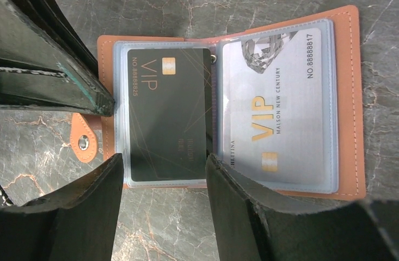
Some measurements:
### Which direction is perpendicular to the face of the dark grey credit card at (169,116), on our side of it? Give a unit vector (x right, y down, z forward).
x=0.08, y=0.00, z=-1.00

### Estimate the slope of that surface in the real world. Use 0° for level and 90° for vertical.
25°

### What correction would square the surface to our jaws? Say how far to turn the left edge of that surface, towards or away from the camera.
turn it 3° towards the camera

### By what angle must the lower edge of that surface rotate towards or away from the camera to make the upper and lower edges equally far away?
turn it 4° away from the camera

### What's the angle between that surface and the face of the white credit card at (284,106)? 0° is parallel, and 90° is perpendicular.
22°

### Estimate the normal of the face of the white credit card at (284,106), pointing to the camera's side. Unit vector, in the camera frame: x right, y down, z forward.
x=-0.30, y=0.00, z=-0.95

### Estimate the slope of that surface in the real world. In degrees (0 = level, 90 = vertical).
3°

